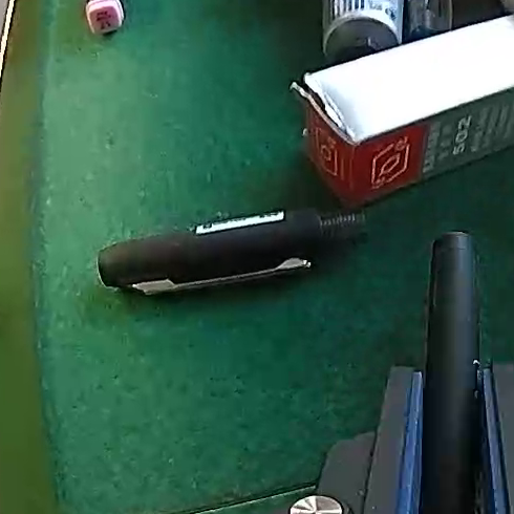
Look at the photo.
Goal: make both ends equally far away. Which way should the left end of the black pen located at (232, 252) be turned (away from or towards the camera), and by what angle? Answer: Turn it 4 degrees towards the camera
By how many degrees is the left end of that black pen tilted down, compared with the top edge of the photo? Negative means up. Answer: 11
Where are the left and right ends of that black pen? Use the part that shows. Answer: (100, 278) and (364, 226)
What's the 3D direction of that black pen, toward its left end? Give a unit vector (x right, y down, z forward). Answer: [-0.98, 0.19, 0.03]
